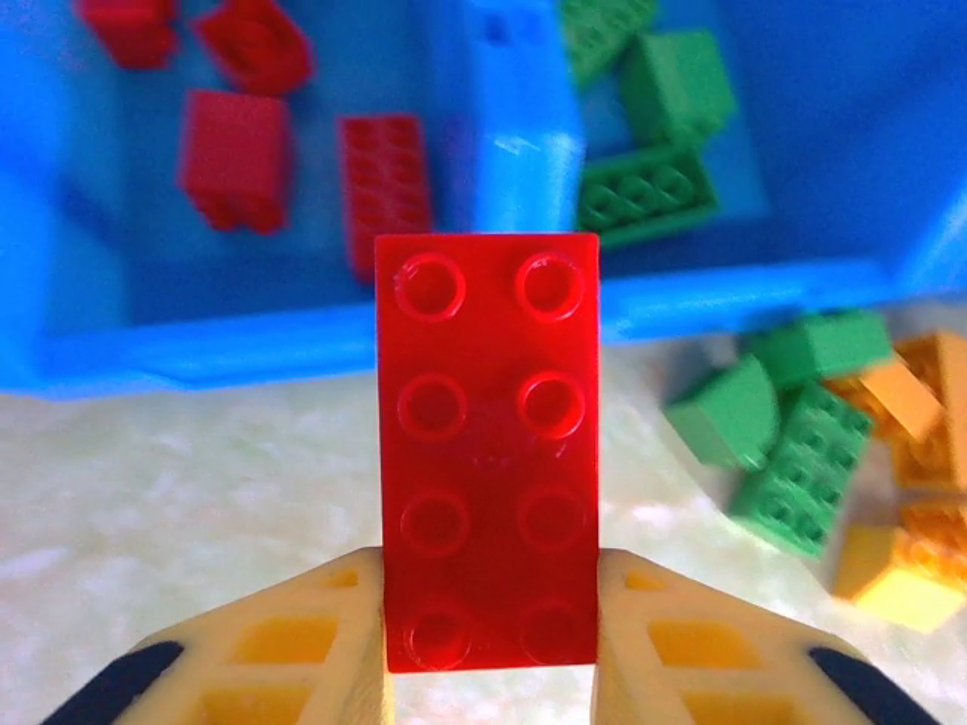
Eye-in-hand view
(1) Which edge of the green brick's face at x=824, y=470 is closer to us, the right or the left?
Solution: left
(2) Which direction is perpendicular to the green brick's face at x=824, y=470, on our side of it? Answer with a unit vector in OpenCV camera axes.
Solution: x=0.09, y=-0.18, z=-0.98
